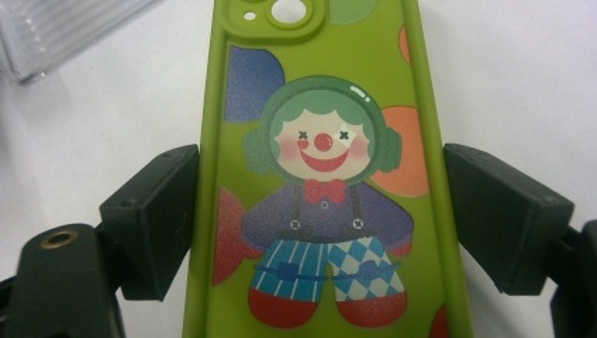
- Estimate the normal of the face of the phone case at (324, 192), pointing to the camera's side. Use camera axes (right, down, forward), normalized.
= x=0.00, y=-0.31, z=-0.95
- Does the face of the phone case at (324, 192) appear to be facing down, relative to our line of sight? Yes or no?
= no
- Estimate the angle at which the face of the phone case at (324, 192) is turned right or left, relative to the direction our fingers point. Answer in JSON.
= {"direction": "left", "degrees": 1}
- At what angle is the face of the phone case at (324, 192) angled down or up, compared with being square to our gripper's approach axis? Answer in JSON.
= {"direction": "up", "degrees": 36}
